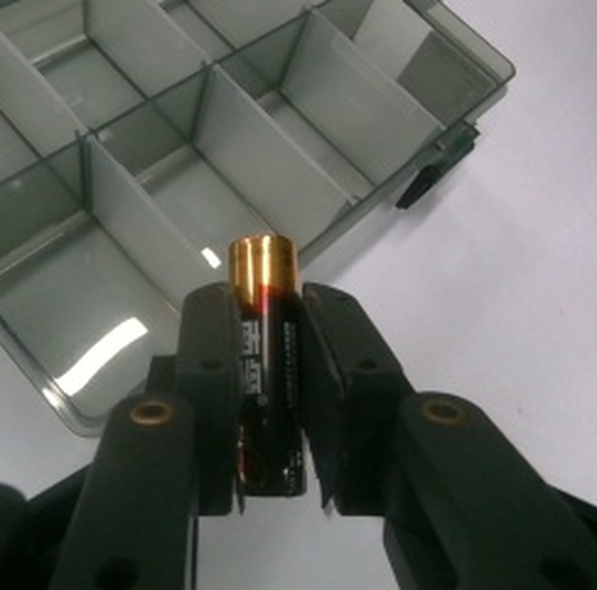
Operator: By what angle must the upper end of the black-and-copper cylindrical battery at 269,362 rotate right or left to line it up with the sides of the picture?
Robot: turn it 2° right
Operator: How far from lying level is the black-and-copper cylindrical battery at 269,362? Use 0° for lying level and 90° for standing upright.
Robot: 7°
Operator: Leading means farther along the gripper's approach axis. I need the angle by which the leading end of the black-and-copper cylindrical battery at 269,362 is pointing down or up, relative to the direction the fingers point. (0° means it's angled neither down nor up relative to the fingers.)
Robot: 59° up
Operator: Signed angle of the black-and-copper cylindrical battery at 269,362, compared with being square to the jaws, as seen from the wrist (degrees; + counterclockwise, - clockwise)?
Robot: 1
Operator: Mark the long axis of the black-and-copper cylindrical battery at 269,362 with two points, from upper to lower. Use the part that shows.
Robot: 264,236 and 274,495
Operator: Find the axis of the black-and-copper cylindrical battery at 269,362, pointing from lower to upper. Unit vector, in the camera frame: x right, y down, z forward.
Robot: [-0.05, -0.97, 0.22]
